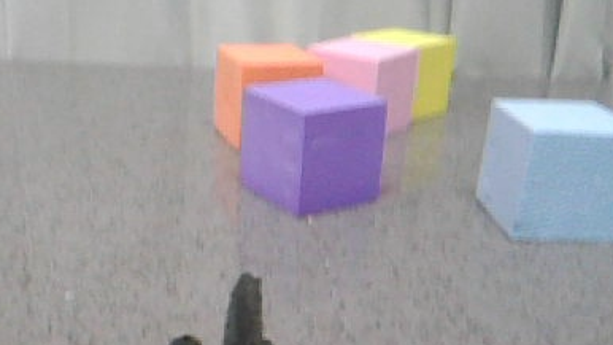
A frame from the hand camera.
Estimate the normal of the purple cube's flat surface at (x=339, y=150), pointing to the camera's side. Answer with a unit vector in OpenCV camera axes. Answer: x=0.59, y=0.30, z=-0.75
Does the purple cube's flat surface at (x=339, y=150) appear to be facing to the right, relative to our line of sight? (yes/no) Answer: Yes
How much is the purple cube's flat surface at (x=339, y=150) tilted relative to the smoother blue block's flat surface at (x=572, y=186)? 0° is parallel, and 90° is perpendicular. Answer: 31°
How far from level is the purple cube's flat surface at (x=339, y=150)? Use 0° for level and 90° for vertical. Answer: 90°
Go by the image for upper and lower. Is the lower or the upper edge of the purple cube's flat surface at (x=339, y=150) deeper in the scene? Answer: Lower
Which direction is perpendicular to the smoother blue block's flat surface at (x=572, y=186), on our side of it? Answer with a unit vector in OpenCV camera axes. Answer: x=0.10, y=0.32, z=-0.94
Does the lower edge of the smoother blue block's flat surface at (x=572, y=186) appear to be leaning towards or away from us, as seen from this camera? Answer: Away
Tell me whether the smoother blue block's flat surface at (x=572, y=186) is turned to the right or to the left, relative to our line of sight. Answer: Right
